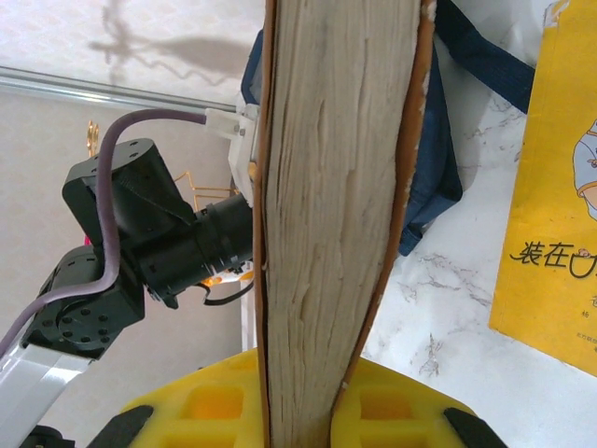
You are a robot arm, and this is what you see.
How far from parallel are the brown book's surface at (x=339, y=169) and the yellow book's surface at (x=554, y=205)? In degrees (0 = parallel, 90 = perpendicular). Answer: 72 degrees
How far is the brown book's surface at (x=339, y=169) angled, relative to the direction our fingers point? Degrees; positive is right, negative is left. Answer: 7
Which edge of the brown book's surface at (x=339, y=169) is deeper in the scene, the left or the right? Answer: the right edge
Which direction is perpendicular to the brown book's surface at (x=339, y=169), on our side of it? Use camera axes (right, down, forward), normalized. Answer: x=0.10, y=0.20, z=-0.97
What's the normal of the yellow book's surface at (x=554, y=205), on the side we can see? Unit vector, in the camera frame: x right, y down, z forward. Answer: x=-0.90, y=-0.03, z=-0.42
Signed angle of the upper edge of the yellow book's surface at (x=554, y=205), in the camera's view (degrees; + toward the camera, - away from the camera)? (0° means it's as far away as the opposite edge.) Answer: -4
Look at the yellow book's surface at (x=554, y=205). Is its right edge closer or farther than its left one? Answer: closer
